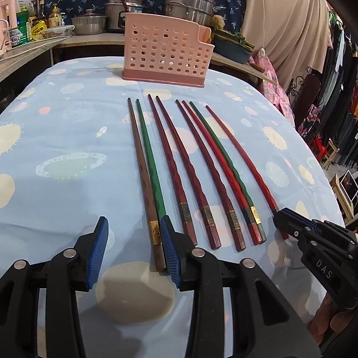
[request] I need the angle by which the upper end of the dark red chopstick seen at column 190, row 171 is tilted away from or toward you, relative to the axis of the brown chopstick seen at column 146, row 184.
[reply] 1 degree toward me.
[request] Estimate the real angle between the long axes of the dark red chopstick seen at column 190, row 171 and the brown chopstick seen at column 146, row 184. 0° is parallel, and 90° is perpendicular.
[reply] 1 degree.
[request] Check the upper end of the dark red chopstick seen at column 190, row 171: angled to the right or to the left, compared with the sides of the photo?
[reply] To the left.
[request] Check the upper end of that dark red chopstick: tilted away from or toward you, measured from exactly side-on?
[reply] Away from me.
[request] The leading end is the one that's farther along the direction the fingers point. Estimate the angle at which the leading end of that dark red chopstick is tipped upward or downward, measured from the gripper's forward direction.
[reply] 38 degrees upward.
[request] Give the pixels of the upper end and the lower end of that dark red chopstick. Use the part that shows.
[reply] column 156, row 96 and column 216, row 248
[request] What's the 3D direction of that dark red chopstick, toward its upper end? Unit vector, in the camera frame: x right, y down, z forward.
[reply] [-0.27, -0.81, 0.52]
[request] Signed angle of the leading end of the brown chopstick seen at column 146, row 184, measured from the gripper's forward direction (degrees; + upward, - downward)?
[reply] 37
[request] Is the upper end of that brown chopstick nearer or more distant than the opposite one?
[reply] More distant.
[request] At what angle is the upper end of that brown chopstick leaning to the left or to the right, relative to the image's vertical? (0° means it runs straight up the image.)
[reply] 11 degrees to the left.
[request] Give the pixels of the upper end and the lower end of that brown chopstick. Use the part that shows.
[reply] column 128, row 97 and column 161, row 271
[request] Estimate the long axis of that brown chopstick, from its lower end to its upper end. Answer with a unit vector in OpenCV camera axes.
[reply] [-0.27, -0.81, 0.53]
